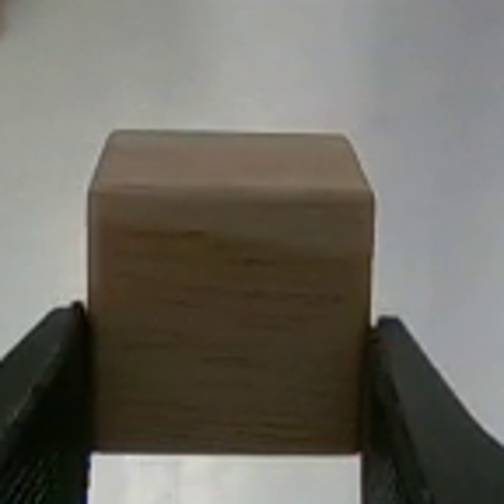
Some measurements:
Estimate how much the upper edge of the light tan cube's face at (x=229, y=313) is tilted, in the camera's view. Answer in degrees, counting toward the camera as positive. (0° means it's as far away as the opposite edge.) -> 13
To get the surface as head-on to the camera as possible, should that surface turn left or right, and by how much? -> turn it right by 1 degree
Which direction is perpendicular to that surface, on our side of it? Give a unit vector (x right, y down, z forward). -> [-0.01, 0.19, -0.98]
